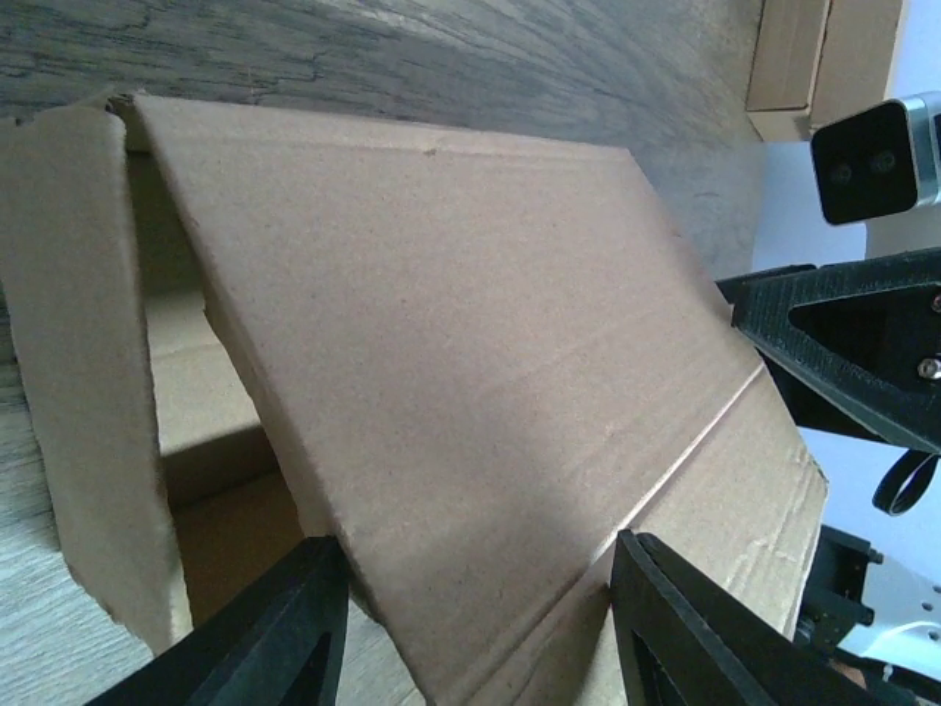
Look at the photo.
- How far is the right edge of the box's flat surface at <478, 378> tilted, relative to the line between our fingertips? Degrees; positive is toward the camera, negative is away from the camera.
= -41
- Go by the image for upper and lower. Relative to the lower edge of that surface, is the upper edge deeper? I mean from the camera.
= yes
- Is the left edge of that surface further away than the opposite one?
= no
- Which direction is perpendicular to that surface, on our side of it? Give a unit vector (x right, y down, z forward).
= (0.63, -0.42, -0.65)
